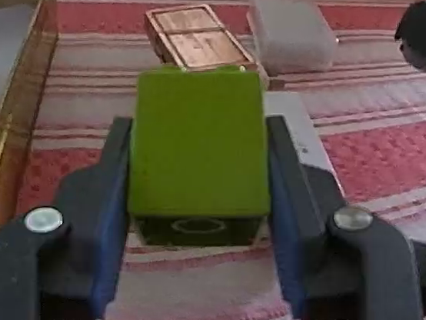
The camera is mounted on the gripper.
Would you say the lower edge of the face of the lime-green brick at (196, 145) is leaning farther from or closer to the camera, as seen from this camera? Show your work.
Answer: Normal (right, down, forward): x=0.06, y=-0.28, z=-0.96
Result: closer
